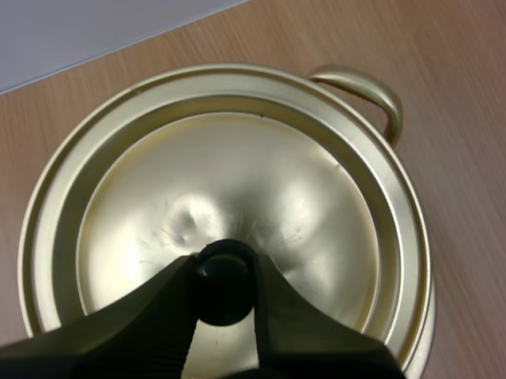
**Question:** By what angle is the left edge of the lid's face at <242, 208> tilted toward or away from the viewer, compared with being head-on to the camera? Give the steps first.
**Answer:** Normal (right, down, forward): (-0.05, -0.05, -1.00)
Result: Away by 5°

